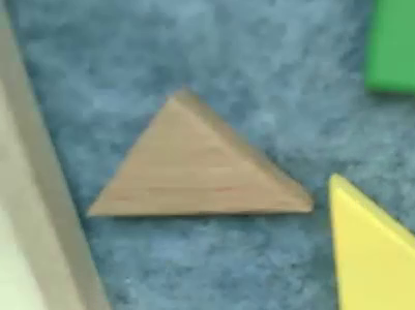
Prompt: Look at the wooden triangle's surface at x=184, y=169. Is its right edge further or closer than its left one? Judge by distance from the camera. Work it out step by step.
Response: Normal (right, down, forward): (-0.28, 0.31, -0.91)
Result: Closer

